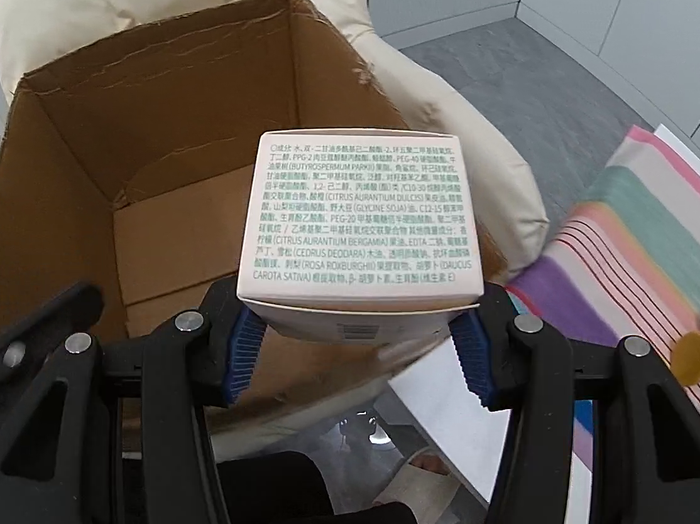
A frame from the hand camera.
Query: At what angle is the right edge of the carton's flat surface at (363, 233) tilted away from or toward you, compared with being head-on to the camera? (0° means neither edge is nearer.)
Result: away from me by 2 deg
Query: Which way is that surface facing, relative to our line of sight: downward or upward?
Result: upward
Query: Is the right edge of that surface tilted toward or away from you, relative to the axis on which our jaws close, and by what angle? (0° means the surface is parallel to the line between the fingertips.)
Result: 0 deg
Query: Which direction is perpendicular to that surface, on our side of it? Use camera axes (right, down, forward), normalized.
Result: x=0.00, y=-0.27, z=-0.96
